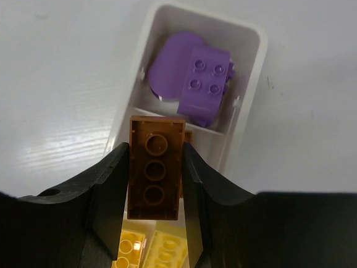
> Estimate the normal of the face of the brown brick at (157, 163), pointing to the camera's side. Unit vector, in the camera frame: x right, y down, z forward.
x=0.04, y=0.09, z=-0.99
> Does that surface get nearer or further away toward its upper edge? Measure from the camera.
nearer
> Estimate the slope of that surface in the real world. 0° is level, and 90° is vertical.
4°
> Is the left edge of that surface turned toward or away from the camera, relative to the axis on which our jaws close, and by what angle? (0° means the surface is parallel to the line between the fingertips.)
0°
